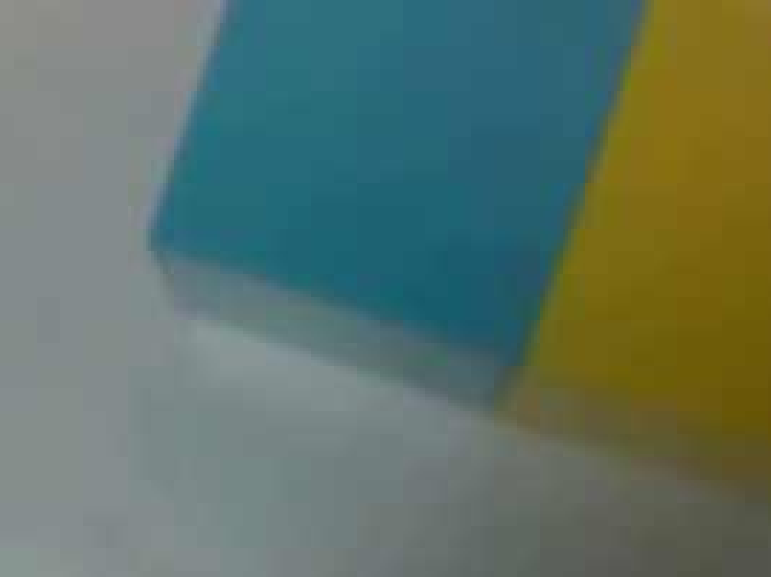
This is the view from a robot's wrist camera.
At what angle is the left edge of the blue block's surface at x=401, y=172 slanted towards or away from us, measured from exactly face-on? 1° towards
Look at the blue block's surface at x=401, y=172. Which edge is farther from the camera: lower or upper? upper
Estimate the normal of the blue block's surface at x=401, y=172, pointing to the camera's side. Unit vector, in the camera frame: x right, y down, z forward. x=0.02, y=-0.20, z=-0.98
